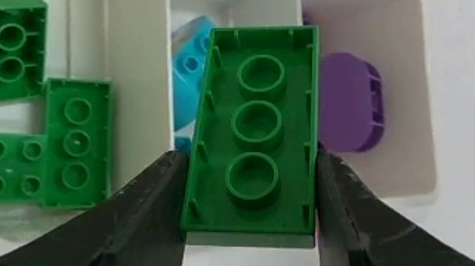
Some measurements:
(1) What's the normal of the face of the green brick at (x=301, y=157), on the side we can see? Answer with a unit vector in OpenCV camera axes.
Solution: (-0.12, -0.62, -0.77)
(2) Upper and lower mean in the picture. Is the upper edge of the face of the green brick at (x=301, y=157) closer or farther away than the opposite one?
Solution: farther away
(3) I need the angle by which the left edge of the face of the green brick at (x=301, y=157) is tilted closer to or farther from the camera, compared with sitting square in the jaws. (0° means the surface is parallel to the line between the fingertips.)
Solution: 3 degrees farther from the camera
